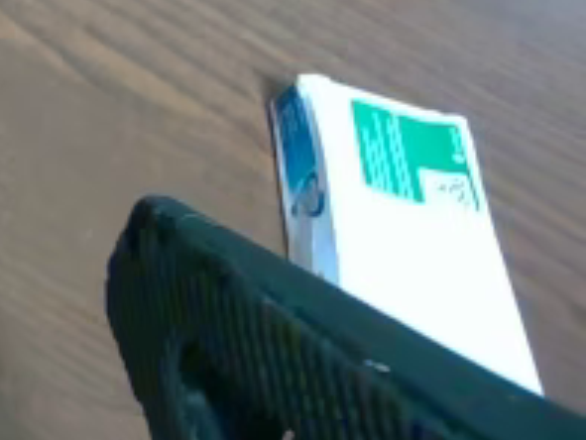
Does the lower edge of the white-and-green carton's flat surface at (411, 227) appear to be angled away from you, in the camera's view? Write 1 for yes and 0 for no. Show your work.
Normal (right, down, forward): x=0.50, y=-0.44, z=-0.74
Result: 0

